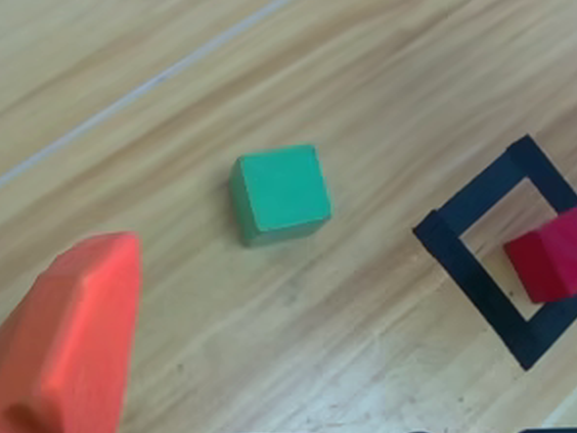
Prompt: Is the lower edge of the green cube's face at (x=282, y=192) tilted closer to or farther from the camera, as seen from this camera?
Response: closer to the camera

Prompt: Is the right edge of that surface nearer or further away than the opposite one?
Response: further away

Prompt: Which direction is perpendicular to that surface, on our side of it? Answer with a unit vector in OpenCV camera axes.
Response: x=0.19, y=-0.25, z=-0.95

